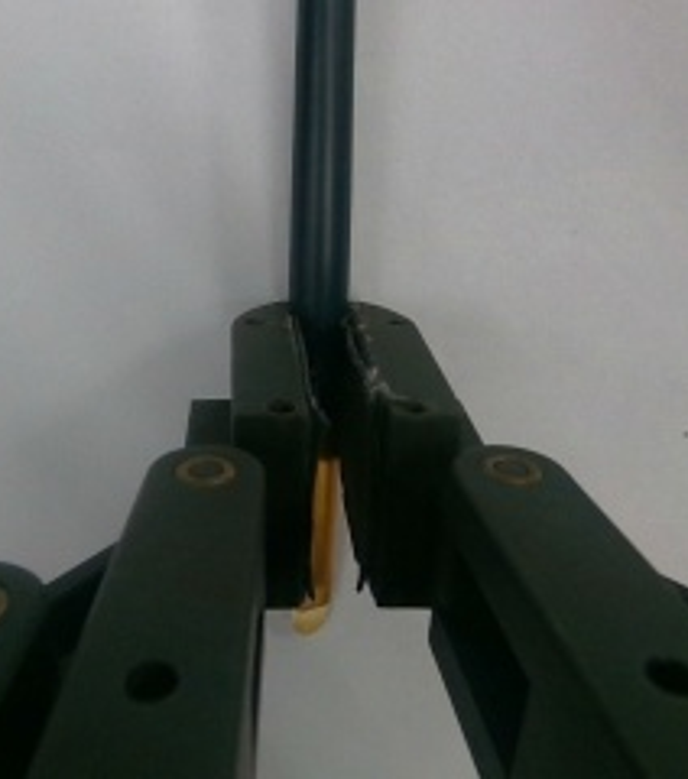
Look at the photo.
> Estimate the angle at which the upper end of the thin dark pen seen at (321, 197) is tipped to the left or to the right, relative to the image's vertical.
To the right by 1°
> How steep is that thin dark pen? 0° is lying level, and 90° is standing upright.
2°
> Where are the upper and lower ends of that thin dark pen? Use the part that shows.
(324, 1) and (318, 371)
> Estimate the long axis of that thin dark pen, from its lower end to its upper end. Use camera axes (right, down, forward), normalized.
[0.03, -0.95, -0.30]
